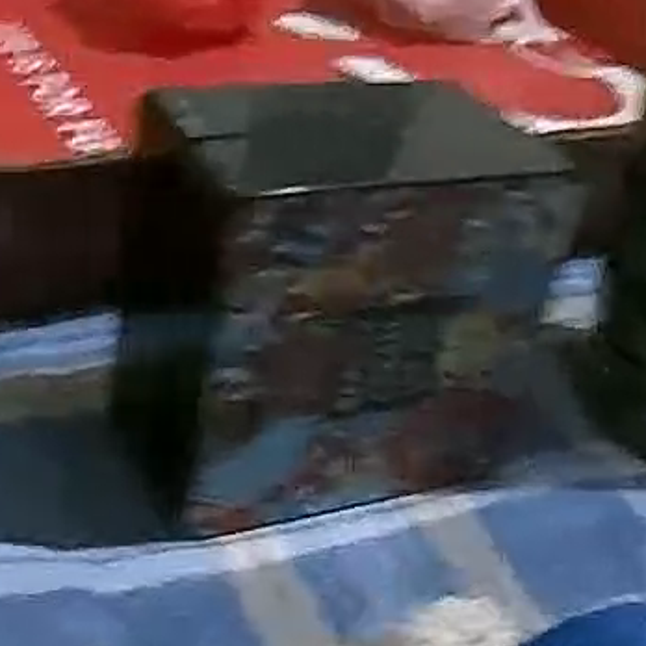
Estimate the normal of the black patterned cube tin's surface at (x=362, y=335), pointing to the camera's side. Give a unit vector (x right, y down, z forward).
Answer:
[0.45, 0.53, -0.72]
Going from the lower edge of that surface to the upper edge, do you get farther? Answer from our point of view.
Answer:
No.
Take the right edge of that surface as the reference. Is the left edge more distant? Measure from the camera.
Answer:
No.
